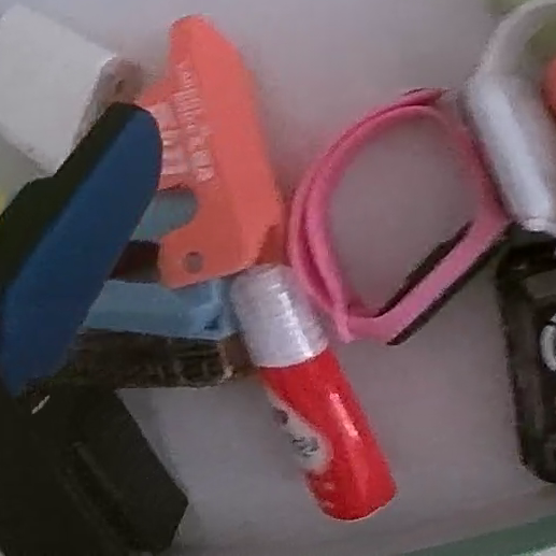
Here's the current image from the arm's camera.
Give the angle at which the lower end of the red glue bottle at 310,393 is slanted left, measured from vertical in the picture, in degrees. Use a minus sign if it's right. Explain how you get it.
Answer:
Ends: lower 378,512; upper 250,268
Result: -28
